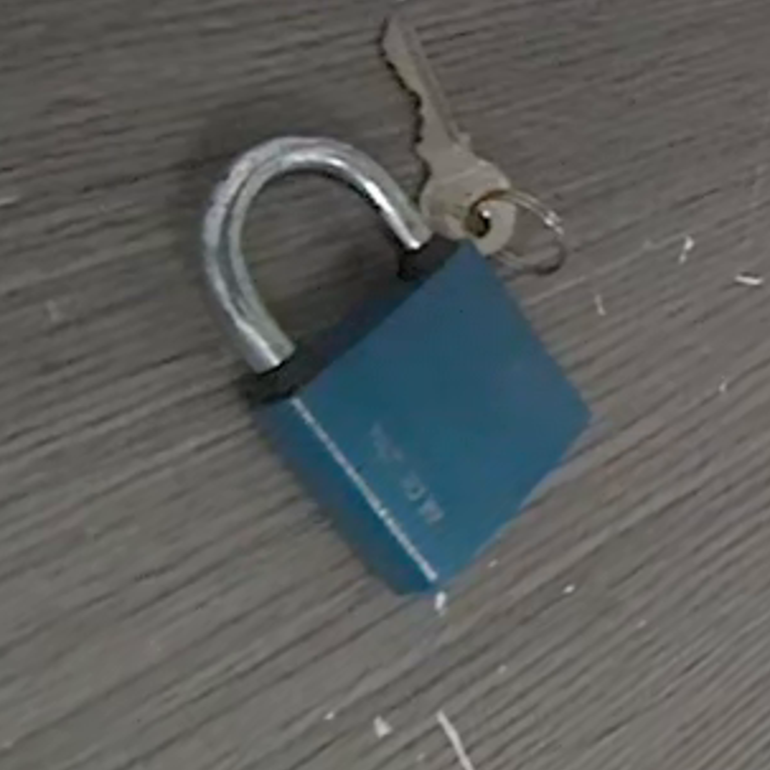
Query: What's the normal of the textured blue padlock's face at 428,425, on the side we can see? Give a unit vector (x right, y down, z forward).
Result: (0.55, -0.12, -0.83)
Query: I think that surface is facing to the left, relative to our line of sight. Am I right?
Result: No
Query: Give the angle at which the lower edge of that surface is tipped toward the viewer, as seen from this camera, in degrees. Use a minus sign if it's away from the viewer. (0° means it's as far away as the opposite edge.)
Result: 7
